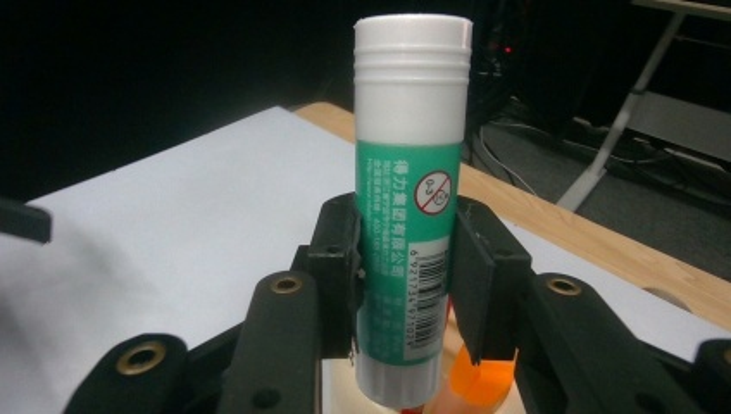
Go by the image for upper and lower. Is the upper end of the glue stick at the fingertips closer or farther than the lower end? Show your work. Ends: upper 412,14; lower 399,408
Axis, lower to upper (right, down, forward): (0.00, -0.96, -0.27)
Result: Closer.
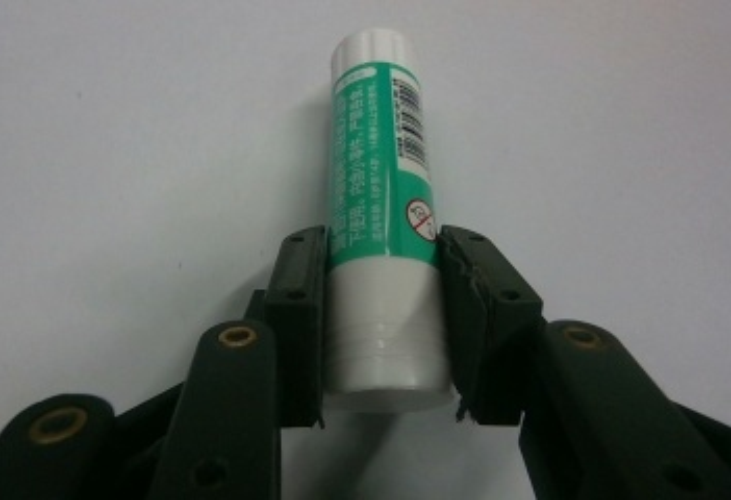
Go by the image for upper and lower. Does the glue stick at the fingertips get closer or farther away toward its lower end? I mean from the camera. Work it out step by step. Ends: lower 388,411; upper 376,29
Axis, upper to lower (right, down, forward): (0.01, 0.90, -0.44)
Result: Closer.
